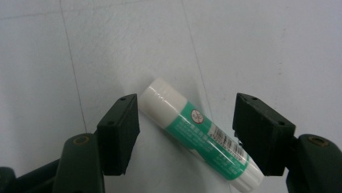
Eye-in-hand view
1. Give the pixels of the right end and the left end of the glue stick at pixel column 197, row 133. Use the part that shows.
column 258, row 185 and column 146, row 89
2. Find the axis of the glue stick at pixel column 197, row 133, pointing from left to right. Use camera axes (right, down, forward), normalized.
x=0.76, y=0.65, z=0.01
